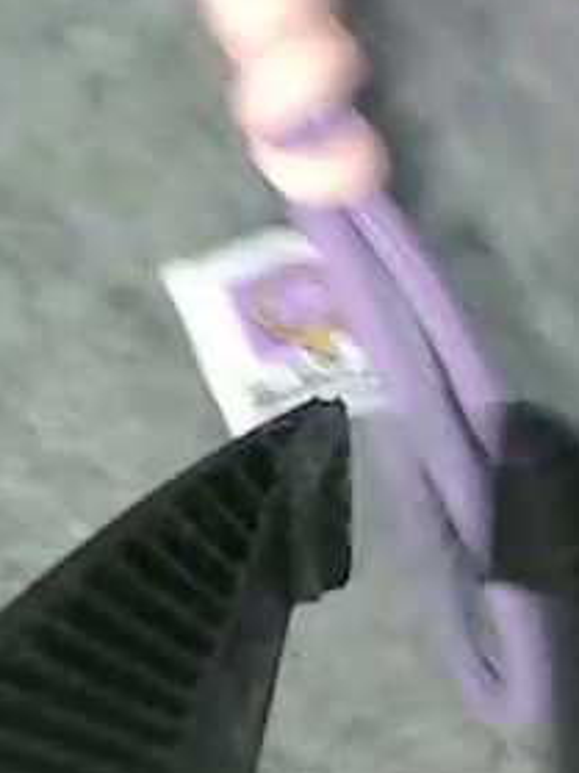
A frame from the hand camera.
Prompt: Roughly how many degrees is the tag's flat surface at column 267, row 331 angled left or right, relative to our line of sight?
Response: Left by 12 degrees

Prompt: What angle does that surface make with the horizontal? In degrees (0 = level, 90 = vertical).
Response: 4 degrees

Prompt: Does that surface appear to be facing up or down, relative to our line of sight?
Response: Down

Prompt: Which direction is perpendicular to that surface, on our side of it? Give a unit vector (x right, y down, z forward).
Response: x=-0.17, y=0.48, z=-0.86

